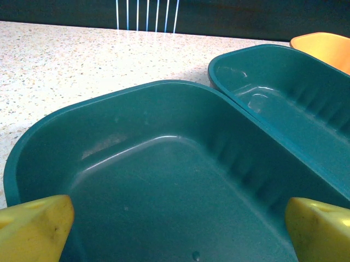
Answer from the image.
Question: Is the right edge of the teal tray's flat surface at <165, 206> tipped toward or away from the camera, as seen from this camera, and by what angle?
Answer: Away from the camera by 7 deg.

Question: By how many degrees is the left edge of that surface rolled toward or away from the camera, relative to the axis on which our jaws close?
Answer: Toward the camera by 9 deg.

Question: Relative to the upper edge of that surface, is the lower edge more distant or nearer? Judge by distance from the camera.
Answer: Nearer.

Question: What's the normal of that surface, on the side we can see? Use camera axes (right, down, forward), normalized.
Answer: x=0.14, y=-0.67, z=-0.73

